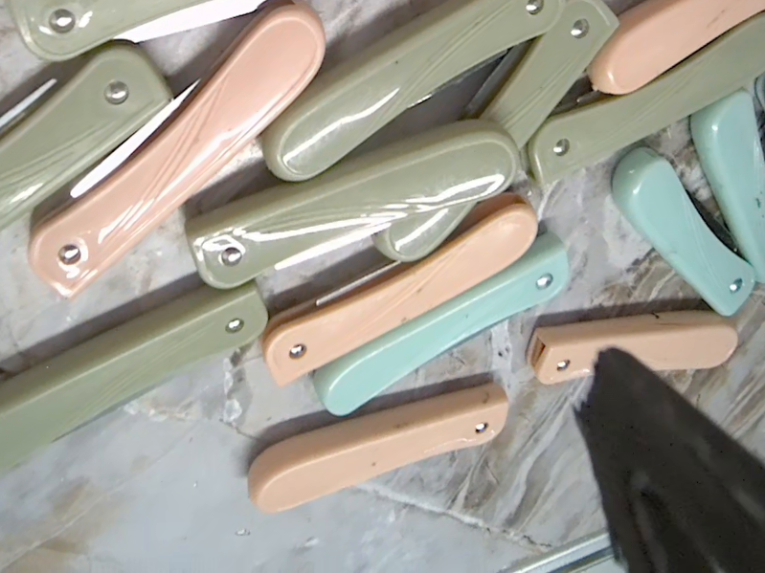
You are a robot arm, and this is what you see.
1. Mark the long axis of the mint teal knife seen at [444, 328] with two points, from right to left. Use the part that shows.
[571, 256] and [319, 399]
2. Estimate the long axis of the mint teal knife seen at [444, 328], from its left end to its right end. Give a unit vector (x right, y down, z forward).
[0.88, -0.45, 0.15]
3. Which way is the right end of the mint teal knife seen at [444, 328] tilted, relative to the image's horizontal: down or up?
up
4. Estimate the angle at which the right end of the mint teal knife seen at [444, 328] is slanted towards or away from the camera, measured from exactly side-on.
away by 12°
